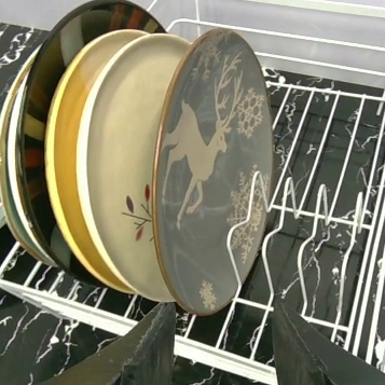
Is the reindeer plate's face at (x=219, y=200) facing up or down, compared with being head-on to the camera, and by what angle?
down by 4 deg

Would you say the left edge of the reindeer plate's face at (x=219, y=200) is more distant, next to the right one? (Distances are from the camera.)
no

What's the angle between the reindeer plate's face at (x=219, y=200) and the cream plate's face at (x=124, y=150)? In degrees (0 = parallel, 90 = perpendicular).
1 deg

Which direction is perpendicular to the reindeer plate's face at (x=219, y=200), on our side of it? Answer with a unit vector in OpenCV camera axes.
(0.82, 0.02, -0.58)

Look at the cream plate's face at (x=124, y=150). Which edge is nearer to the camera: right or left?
left

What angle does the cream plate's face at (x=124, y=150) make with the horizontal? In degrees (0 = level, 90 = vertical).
72 deg

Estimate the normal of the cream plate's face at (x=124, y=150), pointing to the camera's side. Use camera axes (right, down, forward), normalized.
(0.83, 0.02, -0.56)

